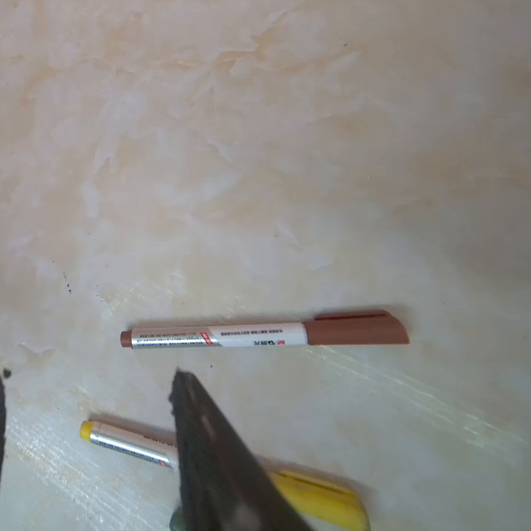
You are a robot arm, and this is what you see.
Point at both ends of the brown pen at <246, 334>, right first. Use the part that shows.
<406, 329> and <120, 339>
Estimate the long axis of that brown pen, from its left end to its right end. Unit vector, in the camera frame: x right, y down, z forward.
[0.99, -0.14, 0.02]
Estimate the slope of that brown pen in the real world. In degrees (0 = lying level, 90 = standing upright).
0 degrees
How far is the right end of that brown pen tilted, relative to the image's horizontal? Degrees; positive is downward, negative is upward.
-2
